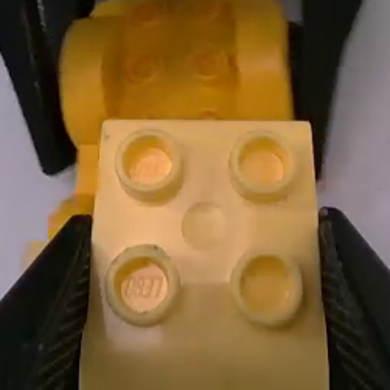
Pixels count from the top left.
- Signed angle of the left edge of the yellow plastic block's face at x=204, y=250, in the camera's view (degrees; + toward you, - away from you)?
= -1
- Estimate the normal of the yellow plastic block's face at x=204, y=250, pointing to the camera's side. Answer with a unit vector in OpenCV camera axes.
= [-0.04, -0.21, -0.98]
